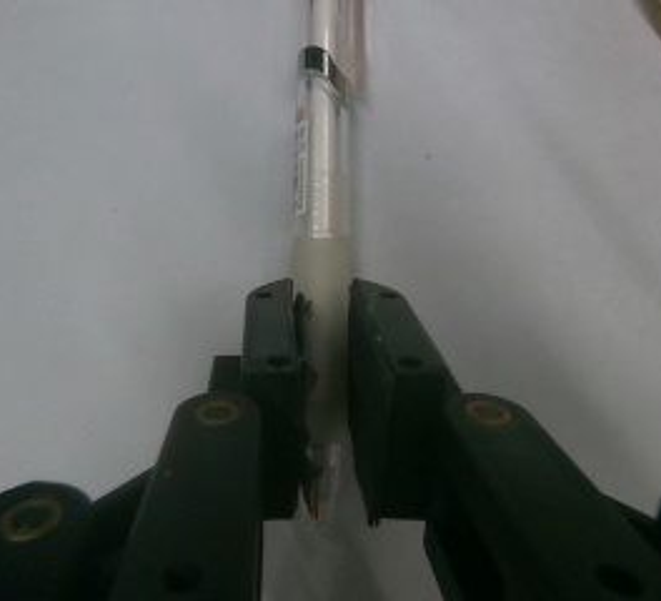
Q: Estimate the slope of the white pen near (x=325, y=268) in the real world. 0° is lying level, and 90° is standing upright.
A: 6 deg
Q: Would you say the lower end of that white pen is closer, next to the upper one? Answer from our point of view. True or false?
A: true
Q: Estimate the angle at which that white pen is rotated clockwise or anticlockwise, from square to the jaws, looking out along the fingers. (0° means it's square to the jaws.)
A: 0 deg
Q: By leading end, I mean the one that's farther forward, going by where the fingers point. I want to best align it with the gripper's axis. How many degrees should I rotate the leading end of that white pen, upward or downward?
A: turn it 66 deg downward
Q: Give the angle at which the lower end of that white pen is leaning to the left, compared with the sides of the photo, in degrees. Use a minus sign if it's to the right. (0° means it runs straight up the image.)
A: -1
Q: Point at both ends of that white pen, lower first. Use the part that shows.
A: (x=327, y=522) and (x=321, y=0)
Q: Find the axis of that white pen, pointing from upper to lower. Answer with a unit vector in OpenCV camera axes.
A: [0.01, 0.99, -0.11]
